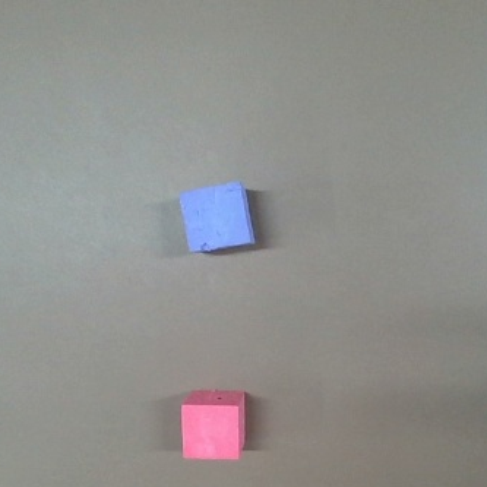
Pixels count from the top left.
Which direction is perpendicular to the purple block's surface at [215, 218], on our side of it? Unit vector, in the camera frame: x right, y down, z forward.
[-0.06, -0.02, -1.00]

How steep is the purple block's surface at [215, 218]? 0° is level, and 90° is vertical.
2 degrees

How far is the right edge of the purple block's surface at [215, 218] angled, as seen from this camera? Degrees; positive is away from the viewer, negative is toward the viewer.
-6

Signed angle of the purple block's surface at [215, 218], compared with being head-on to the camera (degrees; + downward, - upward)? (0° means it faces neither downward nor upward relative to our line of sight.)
-4

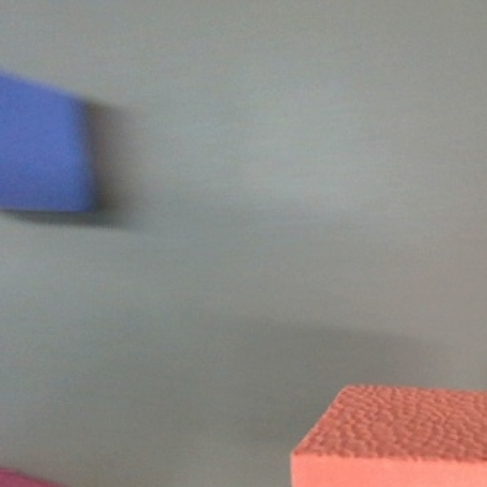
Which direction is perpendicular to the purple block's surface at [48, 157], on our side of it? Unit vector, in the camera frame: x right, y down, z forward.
[0.20, -0.03, -0.98]

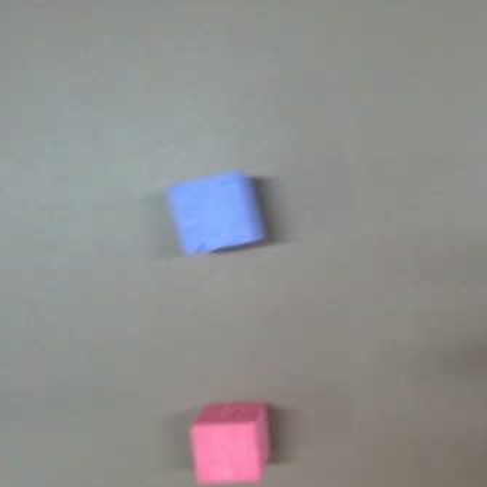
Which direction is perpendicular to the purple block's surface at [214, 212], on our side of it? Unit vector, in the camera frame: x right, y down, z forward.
[-0.14, 0.05, -0.99]

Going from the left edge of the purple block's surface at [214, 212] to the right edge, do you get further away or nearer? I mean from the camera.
Nearer

